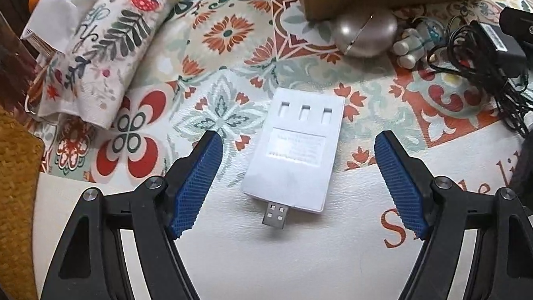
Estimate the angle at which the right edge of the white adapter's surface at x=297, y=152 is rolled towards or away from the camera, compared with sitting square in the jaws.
towards by 7°
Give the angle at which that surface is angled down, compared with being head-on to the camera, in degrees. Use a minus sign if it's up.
-21
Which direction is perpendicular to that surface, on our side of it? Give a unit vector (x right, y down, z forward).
x=-0.22, y=-0.36, z=-0.91
